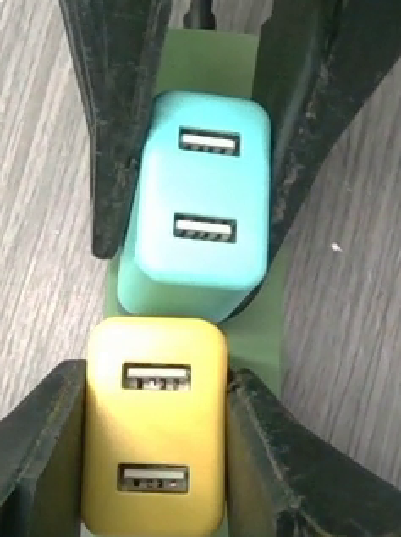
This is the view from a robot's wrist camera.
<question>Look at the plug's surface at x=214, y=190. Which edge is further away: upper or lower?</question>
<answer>the upper edge</answer>
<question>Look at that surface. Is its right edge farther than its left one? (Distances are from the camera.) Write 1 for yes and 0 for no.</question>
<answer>1</answer>
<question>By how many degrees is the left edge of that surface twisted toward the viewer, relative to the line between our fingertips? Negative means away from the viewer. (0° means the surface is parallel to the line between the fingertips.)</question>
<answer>8</answer>
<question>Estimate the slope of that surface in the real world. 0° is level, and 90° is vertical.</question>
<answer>10 deg</answer>
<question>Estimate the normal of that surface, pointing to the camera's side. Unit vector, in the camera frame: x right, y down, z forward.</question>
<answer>x=0.19, y=-0.22, z=-0.96</answer>
